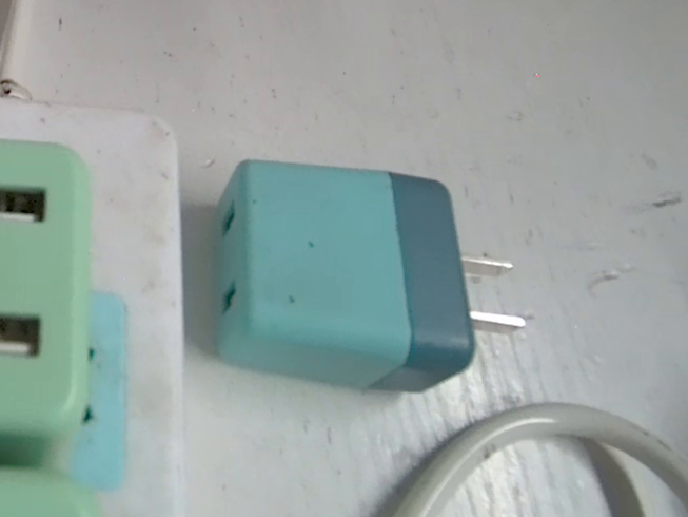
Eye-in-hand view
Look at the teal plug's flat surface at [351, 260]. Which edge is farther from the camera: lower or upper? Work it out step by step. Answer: Normal (right, down, forward): x=0.38, y=-0.38, z=-0.84
Result: Upper.
